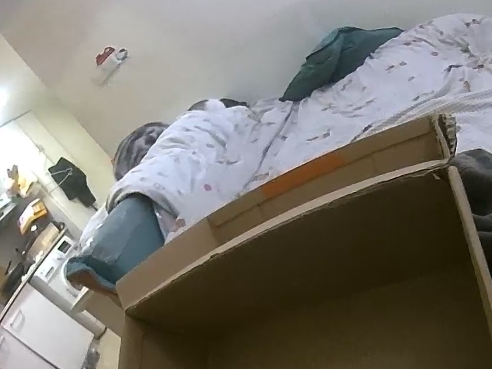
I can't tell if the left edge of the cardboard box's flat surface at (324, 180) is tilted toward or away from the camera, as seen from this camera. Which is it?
Away
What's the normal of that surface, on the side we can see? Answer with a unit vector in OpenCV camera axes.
(-0.53, 0.01, -0.85)
